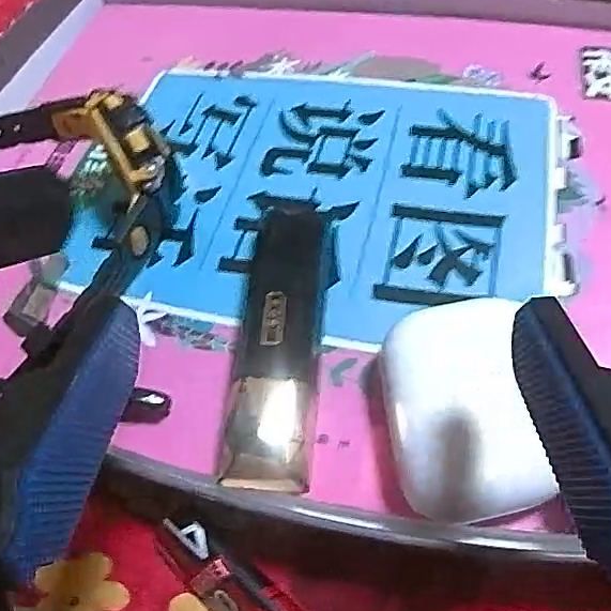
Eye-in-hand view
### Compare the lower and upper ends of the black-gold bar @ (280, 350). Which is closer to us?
the lower end

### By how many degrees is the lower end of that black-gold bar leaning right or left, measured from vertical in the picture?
8° left

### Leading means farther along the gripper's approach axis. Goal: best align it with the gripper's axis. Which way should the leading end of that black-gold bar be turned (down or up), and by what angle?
turn it 32° down

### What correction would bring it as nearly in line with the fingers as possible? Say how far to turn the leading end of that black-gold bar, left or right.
turn it 6° left

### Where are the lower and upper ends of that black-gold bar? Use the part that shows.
(261, 490) and (300, 209)

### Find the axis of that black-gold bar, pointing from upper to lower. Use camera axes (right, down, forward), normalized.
x=-0.11, y=0.88, z=-0.47

